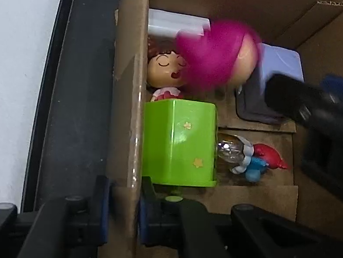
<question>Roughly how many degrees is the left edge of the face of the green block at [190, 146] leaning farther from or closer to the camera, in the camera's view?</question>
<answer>22 degrees closer</answer>
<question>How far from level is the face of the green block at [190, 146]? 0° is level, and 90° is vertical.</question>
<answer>6 degrees</answer>
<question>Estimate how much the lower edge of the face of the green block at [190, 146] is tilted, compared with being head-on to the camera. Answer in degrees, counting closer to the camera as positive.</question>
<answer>6</answer>
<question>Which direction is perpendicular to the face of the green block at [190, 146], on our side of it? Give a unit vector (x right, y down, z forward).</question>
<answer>x=0.33, y=-0.14, z=-0.94</answer>
